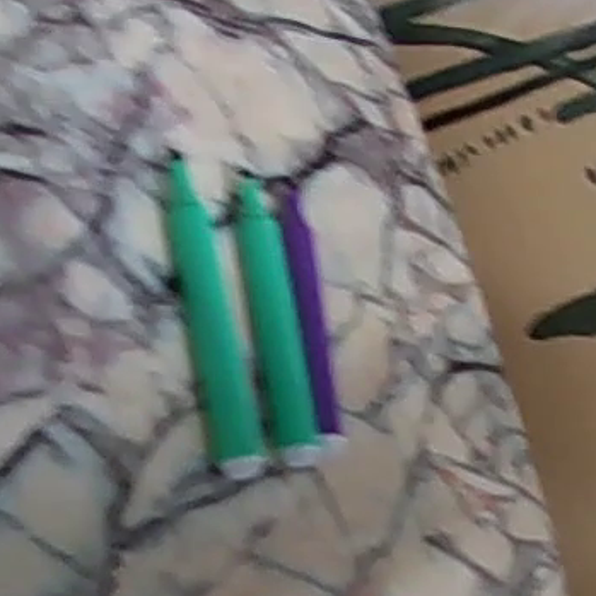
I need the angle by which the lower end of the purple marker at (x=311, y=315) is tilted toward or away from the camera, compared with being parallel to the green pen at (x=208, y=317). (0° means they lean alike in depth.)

10 degrees toward the camera

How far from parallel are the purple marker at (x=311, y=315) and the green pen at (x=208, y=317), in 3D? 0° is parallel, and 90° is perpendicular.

10 degrees

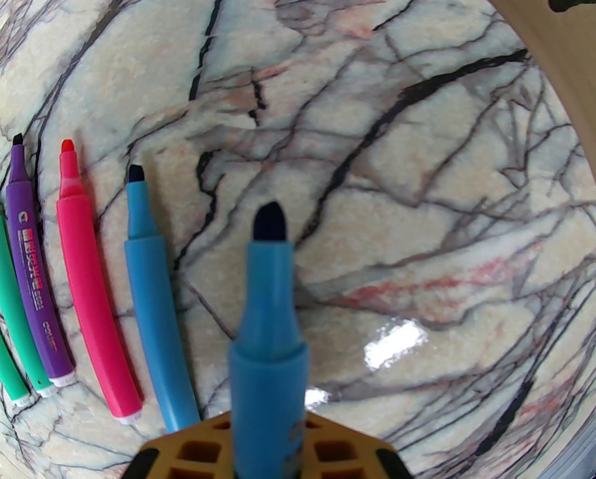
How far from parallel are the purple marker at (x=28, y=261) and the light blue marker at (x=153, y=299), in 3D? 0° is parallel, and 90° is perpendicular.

4 degrees

